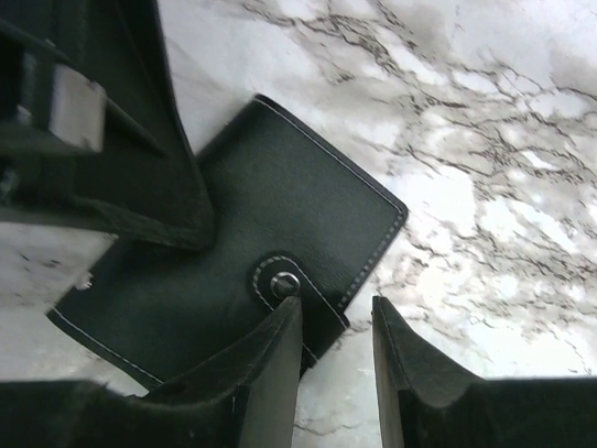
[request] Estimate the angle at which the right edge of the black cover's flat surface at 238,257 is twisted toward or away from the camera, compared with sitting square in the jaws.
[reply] away from the camera by 13°
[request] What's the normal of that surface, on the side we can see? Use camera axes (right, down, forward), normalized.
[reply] [0.10, -0.12, -0.99]
